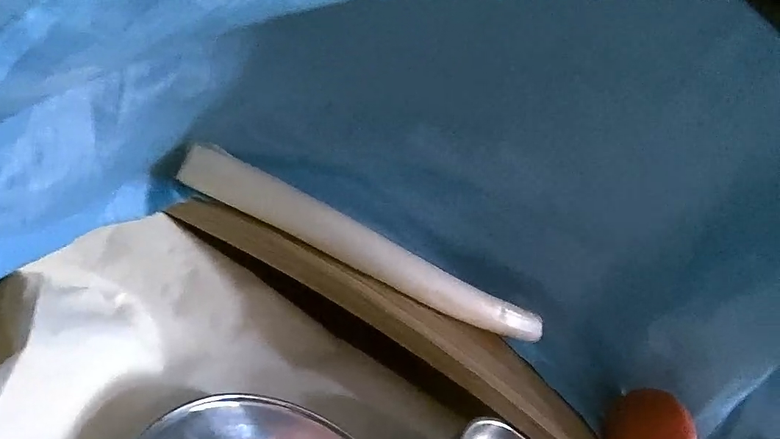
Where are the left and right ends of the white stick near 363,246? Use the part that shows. 180,167 and 533,348
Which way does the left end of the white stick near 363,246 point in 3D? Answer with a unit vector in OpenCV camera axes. x=-0.78, y=-0.43, z=-0.45
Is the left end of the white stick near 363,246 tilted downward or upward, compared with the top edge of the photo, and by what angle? 27° upward
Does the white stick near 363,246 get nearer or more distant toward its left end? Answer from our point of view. nearer
